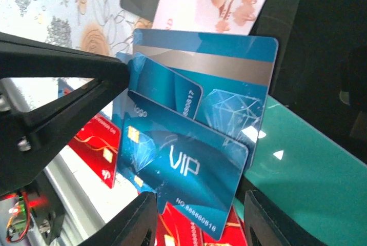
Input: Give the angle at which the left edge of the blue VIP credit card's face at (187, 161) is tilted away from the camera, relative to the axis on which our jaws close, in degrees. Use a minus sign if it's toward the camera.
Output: 36
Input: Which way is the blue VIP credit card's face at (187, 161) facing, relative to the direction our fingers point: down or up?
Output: Up.
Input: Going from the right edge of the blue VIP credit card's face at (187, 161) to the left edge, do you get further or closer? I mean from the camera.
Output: Further.
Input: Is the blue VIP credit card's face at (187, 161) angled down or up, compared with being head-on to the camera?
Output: Down.
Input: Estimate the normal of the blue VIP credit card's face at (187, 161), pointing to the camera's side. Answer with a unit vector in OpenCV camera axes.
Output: [-0.67, 0.15, -0.73]
